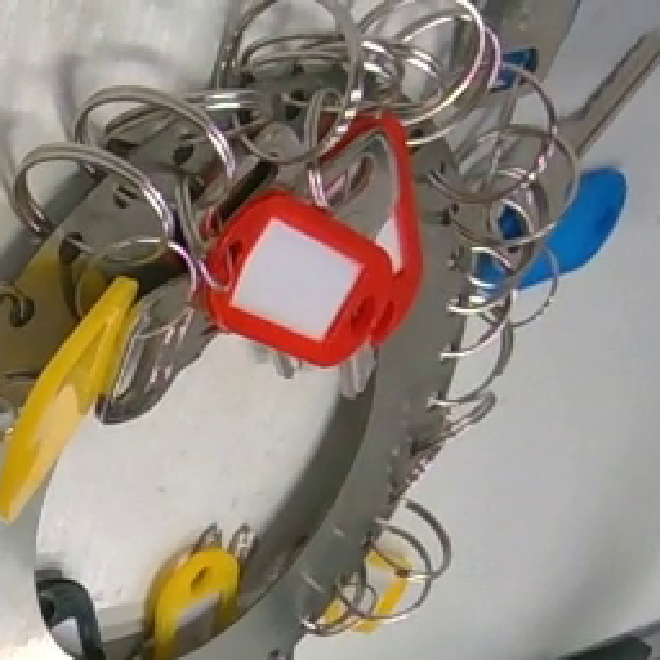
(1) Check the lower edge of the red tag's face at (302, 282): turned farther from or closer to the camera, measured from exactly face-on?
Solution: farther
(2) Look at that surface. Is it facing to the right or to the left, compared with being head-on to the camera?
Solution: right
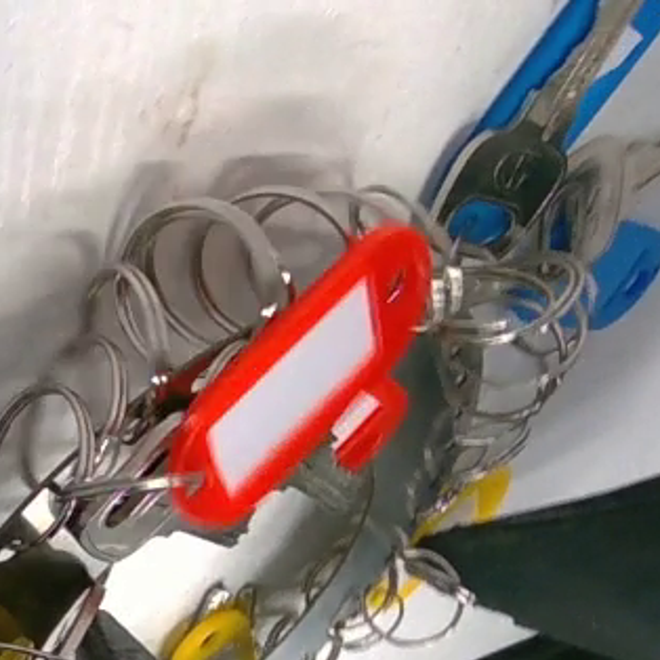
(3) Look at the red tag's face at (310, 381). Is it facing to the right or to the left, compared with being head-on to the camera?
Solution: right
